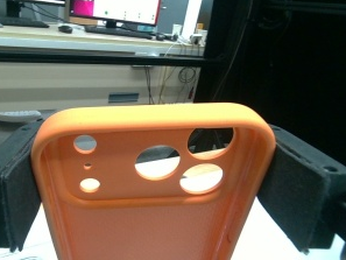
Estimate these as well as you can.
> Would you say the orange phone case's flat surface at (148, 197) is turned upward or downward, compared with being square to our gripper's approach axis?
downward
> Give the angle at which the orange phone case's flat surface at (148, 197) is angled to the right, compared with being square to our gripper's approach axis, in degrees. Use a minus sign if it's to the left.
2
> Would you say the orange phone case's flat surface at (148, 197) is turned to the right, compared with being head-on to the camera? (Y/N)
Y
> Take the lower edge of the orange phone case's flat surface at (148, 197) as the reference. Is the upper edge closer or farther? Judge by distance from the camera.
closer
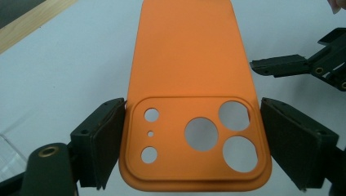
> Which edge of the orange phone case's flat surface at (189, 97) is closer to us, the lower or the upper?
the lower edge
